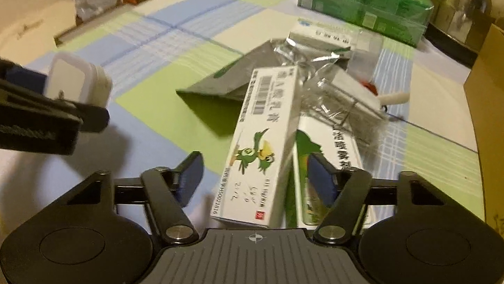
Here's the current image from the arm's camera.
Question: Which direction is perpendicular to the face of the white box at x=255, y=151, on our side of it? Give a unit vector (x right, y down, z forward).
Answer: (-0.31, -0.50, -0.81)

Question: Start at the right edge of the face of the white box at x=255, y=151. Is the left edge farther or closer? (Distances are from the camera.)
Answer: farther

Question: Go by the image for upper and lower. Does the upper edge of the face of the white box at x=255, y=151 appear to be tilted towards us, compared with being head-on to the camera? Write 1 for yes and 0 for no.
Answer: 0

